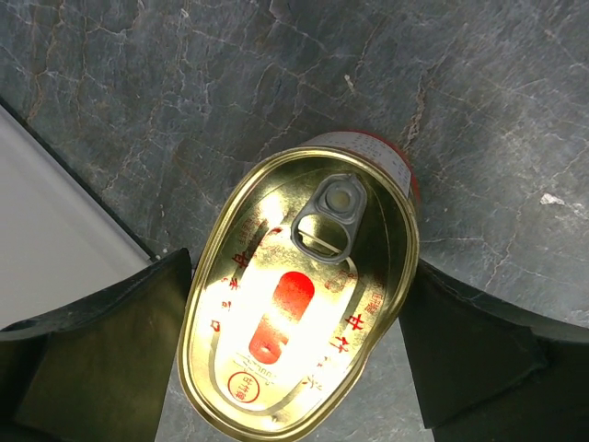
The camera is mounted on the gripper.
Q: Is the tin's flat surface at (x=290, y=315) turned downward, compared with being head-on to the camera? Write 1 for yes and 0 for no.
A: 1
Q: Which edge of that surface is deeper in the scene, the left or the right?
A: Left
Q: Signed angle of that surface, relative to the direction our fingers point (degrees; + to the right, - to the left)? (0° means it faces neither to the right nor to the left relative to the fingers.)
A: -19
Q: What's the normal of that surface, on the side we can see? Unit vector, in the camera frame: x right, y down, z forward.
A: [-0.29, 0.40, -0.87]
